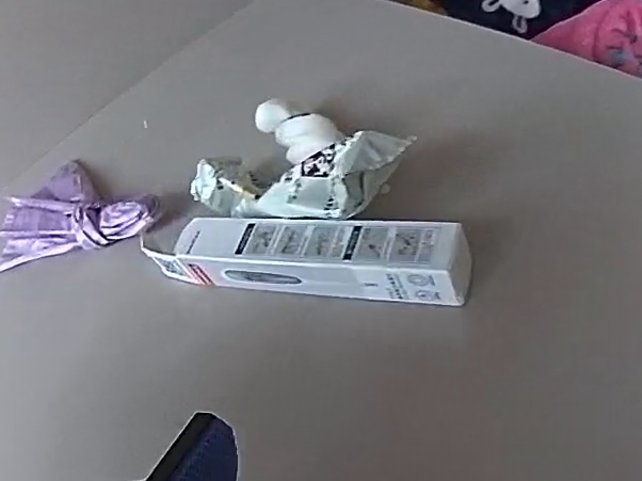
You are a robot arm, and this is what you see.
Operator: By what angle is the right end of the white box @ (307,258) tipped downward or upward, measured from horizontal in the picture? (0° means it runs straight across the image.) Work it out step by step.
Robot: Ends: right (470,269); left (144,245)
Result: 4° down
